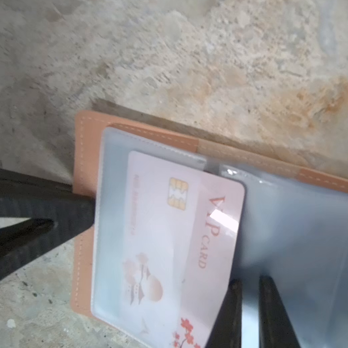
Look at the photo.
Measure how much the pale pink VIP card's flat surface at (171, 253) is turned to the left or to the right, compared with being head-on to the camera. to the left by 36 degrees
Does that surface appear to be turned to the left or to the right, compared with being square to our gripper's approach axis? to the left
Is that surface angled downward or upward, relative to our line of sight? downward
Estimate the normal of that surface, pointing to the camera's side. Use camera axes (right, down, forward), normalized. [-0.54, 0.17, -0.82]
